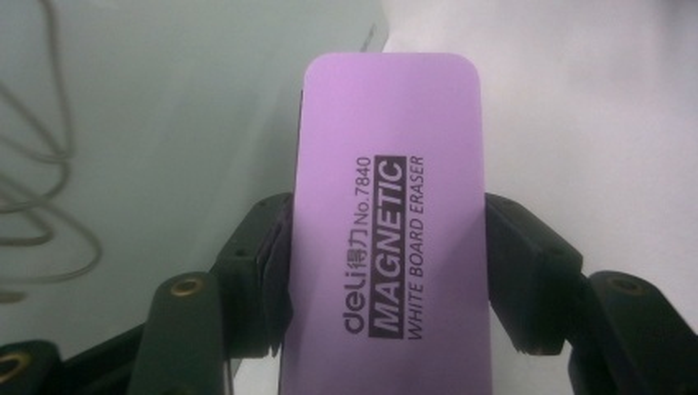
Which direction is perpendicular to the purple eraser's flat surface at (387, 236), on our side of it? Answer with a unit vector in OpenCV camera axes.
[-0.02, -0.17, -0.99]
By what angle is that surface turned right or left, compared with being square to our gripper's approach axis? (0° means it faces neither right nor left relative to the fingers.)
left by 2 degrees
